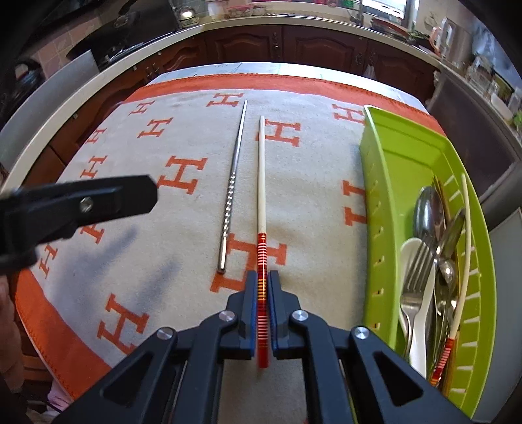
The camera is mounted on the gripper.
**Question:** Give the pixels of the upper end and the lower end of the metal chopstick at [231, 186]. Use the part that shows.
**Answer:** [246, 100] and [220, 273]

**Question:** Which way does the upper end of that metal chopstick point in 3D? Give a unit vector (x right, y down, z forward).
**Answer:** [0.03, -0.86, 0.51]

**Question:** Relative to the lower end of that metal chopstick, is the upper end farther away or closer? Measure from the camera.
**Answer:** Farther away

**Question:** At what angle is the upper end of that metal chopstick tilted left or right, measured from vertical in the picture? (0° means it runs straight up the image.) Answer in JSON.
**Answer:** {"direction": "right", "degrees": 8}

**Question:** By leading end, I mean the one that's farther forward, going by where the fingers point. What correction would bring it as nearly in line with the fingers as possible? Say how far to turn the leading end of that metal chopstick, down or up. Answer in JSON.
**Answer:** {"turn": "down", "degrees": 48}

